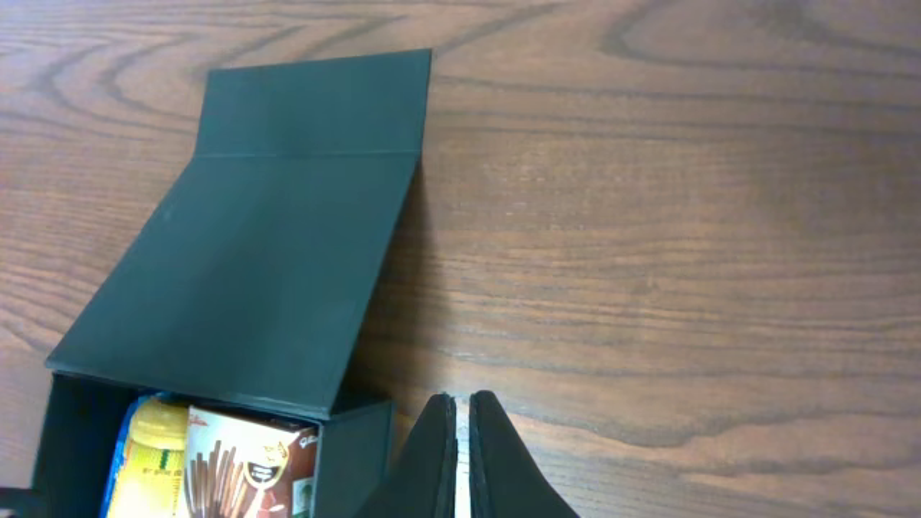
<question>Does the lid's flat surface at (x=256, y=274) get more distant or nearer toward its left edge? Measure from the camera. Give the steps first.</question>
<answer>Normal (right, down, forward): (-0.21, -0.57, -0.80)
Result: more distant</answer>
